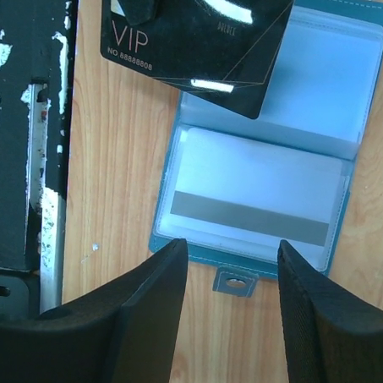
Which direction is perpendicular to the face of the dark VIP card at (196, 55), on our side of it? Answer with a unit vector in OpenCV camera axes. [-0.44, 0.33, -0.84]
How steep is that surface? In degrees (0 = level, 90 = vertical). 22°
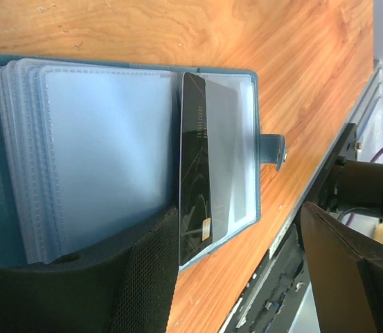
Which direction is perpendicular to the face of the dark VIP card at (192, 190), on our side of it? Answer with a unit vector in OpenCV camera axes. [0.82, 0.10, -0.57]
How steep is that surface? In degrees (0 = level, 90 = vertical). 8°
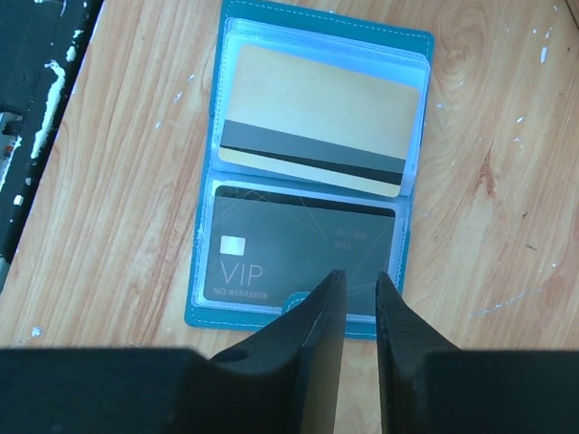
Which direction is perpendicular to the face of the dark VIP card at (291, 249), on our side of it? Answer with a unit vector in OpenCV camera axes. [-0.05, 0.04, -1.00]
